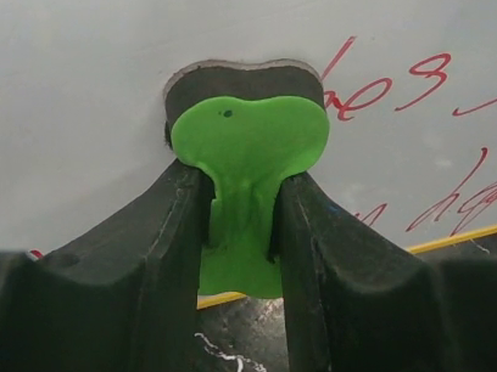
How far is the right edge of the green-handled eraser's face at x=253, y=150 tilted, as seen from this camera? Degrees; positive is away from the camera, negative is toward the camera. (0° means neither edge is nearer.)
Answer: 5
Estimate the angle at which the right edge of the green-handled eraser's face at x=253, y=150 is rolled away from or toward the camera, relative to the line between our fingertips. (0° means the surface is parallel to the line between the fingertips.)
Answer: 3 deg away
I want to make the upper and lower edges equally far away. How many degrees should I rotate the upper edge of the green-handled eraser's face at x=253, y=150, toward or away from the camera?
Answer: Turn it 33 deg away from the camera
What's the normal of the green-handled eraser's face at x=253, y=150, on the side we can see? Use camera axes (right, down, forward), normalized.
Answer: (0.06, 0.60, -0.80)
